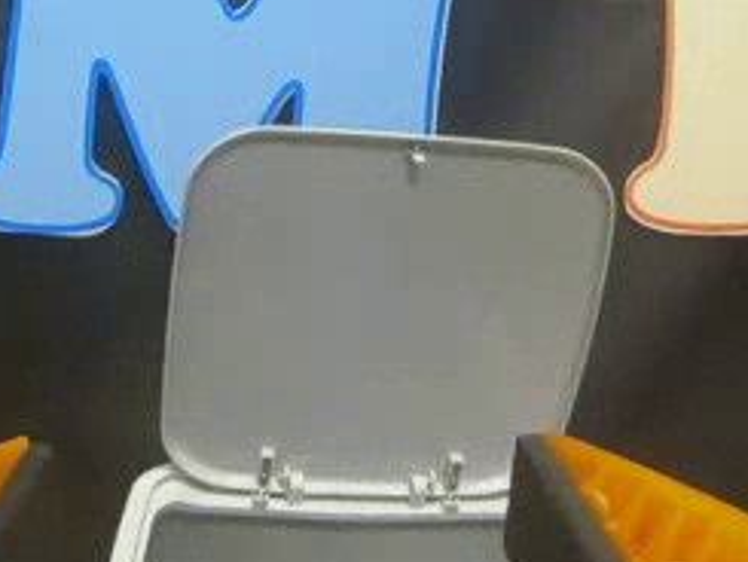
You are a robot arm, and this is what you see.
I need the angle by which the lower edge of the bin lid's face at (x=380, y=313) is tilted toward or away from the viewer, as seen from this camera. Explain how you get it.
Normal (right, down, forward): (0.18, 0.38, -0.91)
Result: 25° away.
